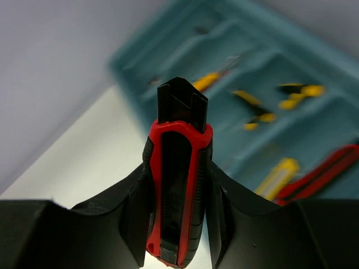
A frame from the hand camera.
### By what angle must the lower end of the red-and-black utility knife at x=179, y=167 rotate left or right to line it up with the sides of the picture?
turn it right by 3 degrees

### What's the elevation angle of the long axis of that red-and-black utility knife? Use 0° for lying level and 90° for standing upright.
34 degrees

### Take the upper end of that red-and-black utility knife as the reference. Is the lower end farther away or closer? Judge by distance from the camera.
farther away

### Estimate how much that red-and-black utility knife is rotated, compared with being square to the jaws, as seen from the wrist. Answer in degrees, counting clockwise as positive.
3

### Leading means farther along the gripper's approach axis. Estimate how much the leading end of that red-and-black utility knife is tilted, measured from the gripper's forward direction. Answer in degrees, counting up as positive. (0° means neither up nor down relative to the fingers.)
61

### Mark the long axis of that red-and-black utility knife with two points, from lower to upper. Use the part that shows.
x=174, y=267 and x=183, y=77

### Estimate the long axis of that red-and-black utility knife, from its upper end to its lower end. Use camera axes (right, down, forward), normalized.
(-0.04, 0.94, 0.35)

